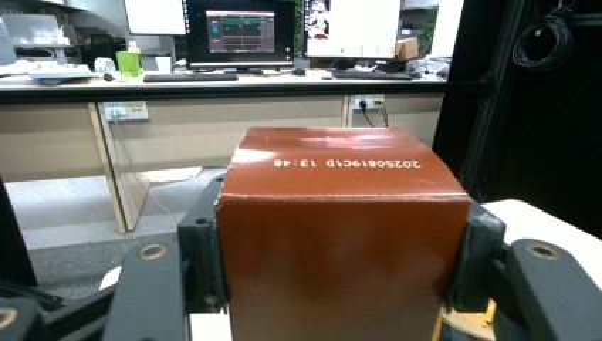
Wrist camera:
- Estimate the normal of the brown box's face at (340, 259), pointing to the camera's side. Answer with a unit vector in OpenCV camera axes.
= [0.05, 0.40, -0.92]
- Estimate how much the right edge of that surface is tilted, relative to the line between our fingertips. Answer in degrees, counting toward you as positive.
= -2
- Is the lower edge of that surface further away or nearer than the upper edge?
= further away
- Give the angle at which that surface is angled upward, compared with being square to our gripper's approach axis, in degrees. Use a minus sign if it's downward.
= -6
